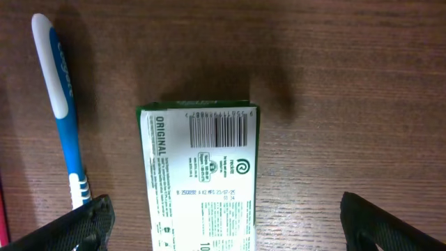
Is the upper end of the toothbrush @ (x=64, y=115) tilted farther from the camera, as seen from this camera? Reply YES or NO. NO
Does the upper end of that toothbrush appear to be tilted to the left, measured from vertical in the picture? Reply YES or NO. YES
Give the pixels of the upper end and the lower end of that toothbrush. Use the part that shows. (x=43, y=14) and (x=83, y=206)
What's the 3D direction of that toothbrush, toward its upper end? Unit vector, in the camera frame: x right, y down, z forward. (-0.03, -0.96, -0.26)
